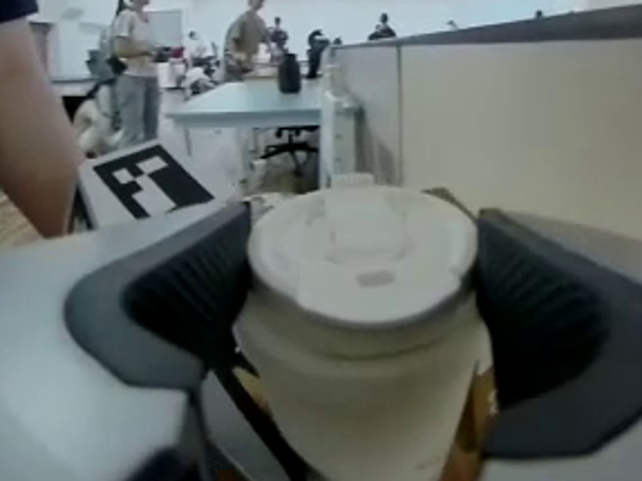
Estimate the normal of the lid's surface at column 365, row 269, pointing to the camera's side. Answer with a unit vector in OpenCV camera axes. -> [-0.08, -0.62, -0.78]
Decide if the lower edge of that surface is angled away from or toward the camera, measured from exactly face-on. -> toward
